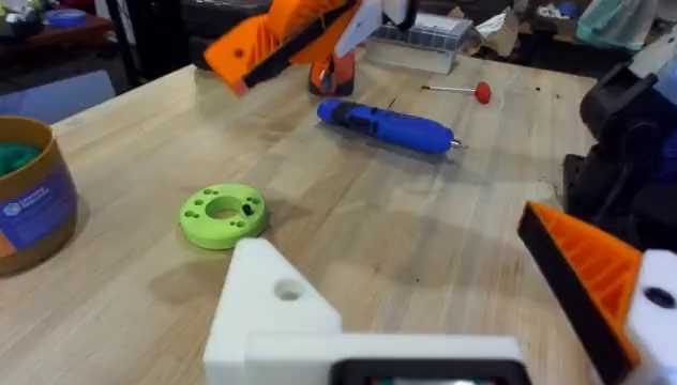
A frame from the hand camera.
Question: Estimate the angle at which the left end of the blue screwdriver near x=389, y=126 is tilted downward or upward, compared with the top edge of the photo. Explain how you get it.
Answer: Ends: left x=317, y=107; right x=464, y=146
Result: up by 15 degrees

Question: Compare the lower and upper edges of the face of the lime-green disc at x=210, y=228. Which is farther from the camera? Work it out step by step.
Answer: Normal (right, down, forward): [0.03, -0.79, -0.62]
Result: upper

